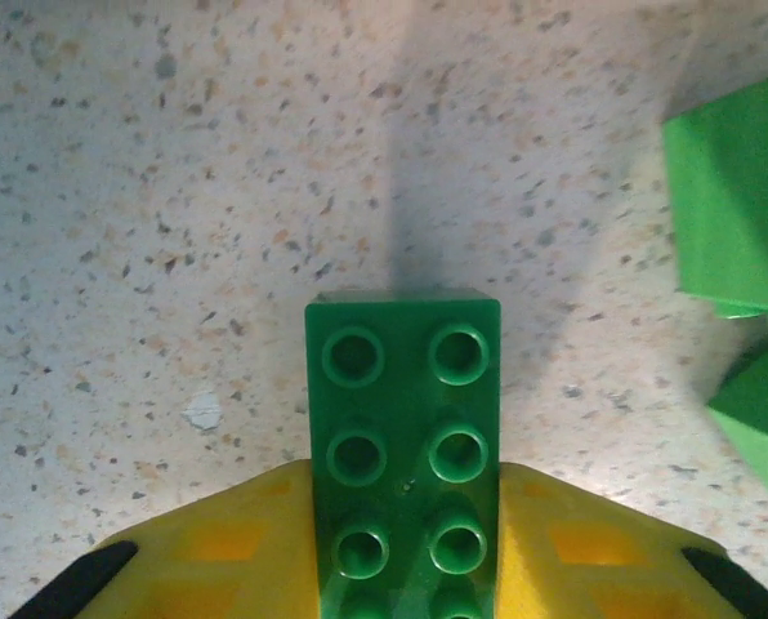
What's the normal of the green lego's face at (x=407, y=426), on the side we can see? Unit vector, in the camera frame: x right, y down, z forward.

x=-0.02, y=0.09, z=-1.00

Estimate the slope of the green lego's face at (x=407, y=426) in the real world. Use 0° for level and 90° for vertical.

3 degrees

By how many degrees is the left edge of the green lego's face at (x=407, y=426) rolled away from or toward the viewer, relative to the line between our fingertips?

2 degrees toward

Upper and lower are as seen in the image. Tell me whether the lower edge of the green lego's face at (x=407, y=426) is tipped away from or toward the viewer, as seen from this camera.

Away

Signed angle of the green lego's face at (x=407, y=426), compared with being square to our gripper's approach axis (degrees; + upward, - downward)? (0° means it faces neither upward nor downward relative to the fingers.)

22

